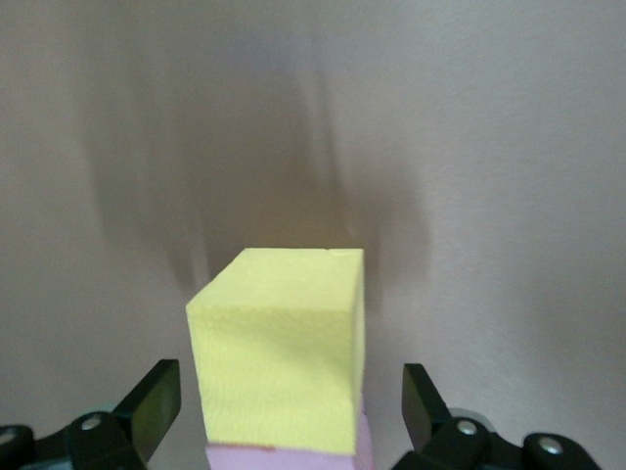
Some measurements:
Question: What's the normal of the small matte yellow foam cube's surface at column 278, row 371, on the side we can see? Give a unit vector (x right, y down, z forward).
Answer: [-0.15, 0.26, -0.95]

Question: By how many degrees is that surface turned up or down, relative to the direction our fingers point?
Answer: down by 11 degrees

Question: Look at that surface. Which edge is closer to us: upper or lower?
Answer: upper

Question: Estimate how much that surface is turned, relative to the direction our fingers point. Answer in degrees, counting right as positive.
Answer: -9

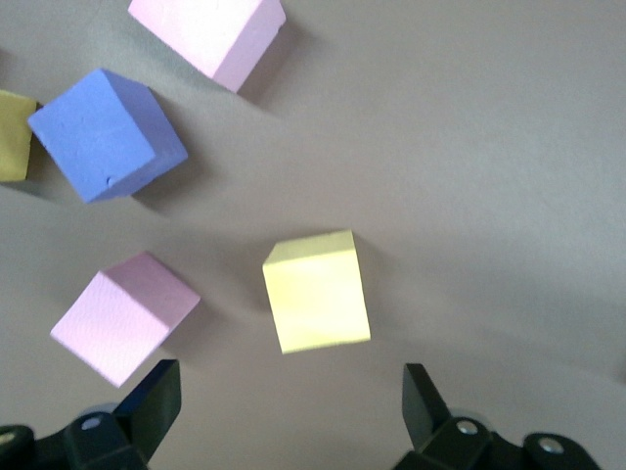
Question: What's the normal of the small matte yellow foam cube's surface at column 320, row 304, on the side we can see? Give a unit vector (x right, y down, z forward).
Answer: [-0.06, 0.18, -0.98]

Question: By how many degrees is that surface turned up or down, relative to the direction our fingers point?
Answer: down by 6 degrees

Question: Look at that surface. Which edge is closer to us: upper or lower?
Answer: upper

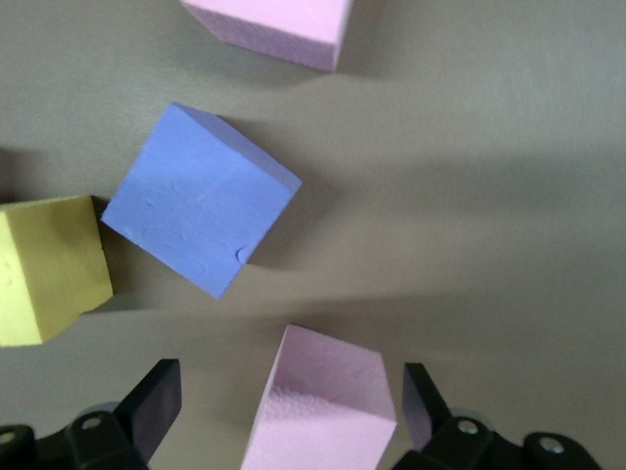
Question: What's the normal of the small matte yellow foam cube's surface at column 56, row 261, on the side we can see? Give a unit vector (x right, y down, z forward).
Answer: [0.99, -0.08, -0.09]

